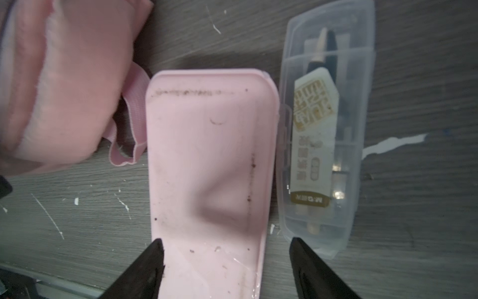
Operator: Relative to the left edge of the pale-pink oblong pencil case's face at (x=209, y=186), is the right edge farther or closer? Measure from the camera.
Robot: closer
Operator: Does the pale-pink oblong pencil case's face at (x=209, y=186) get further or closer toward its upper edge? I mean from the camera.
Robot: closer
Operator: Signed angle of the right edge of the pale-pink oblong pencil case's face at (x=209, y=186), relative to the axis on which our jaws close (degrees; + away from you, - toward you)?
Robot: -18
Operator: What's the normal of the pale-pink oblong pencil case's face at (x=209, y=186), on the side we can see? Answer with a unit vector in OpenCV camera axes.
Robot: x=-0.25, y=0.16, z=-0.95
